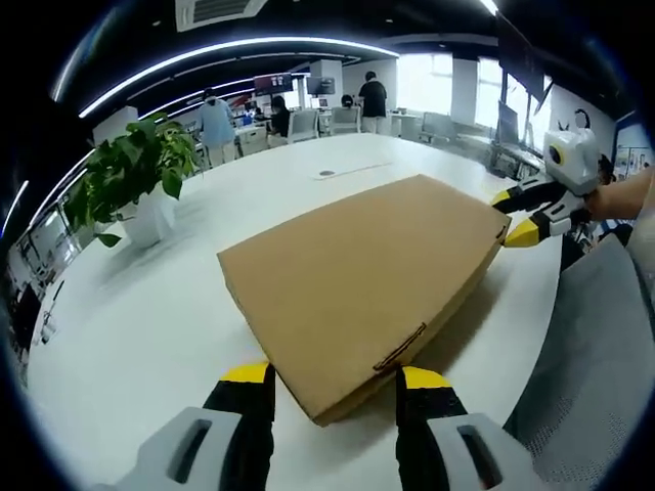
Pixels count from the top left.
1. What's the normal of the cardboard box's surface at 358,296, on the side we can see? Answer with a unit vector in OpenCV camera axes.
(-0.07, -0.78, -0.62)
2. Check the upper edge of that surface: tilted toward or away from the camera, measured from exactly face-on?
Away.
